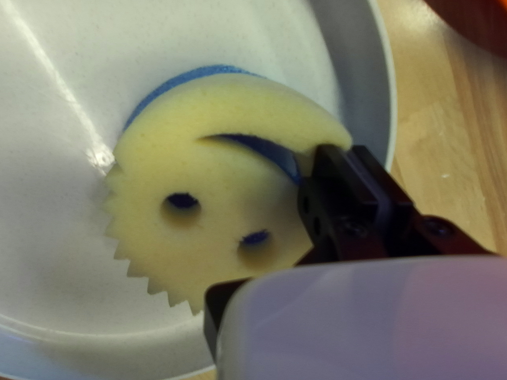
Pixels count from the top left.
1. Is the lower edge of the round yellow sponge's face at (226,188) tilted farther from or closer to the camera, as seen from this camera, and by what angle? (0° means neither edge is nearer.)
30 degrees farther
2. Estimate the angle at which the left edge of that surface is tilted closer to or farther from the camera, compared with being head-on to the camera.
4 degrees closer
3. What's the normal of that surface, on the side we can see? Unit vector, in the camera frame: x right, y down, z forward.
x=0.12, y=0.49, z=-0.86
